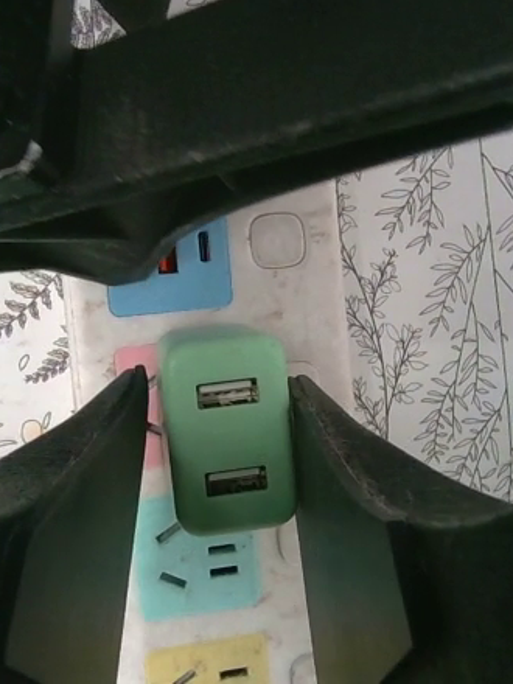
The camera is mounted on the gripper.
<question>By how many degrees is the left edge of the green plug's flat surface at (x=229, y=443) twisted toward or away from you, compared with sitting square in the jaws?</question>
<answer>7° toward</answer>
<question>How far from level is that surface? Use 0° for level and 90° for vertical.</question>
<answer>0°</answer>
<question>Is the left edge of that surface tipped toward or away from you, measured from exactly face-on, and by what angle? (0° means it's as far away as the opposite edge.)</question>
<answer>8° toward</answer>
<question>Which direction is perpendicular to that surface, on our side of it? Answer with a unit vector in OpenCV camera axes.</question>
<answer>x=0.18, y=0.06, z=-0.98</answer>
